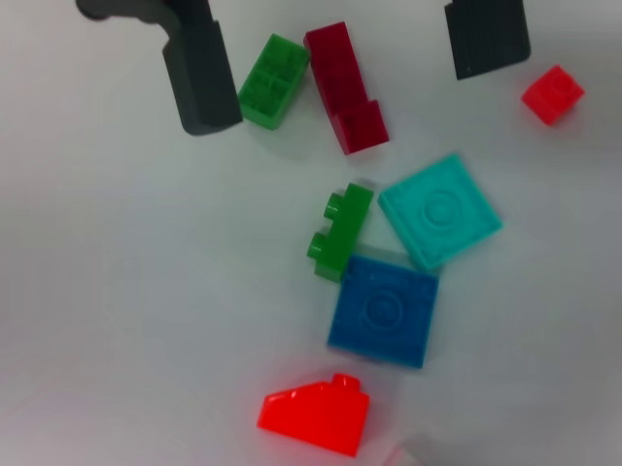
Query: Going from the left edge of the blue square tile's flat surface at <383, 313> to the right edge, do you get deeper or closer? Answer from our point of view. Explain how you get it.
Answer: Normal (right, down, forward): x=0.08, y=-0.30, z=-0.95
Result: deeper
